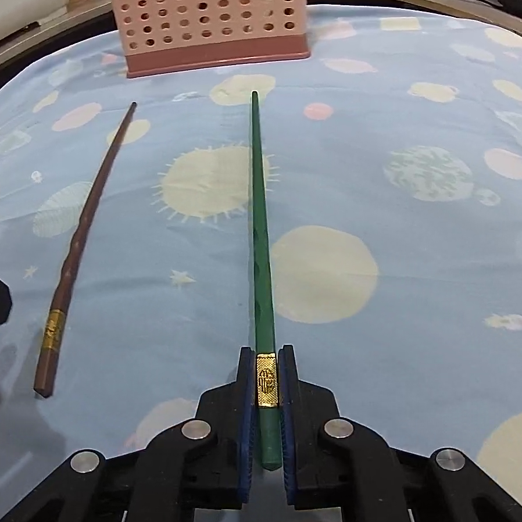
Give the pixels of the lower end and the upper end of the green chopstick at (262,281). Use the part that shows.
(271,470) and (254,92)
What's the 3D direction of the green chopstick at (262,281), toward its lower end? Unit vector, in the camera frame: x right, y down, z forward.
(0.03, 0.76, -0.65)
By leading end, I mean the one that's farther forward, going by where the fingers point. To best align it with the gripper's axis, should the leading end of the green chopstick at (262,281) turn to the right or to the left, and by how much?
turn it 3 degrees right
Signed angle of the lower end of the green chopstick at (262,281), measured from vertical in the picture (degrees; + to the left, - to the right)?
-3
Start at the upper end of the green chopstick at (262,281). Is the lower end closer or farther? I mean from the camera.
closer
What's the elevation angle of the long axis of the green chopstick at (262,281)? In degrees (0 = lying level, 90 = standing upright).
3 degrees
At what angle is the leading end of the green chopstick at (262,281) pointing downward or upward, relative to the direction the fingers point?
36 degrees up
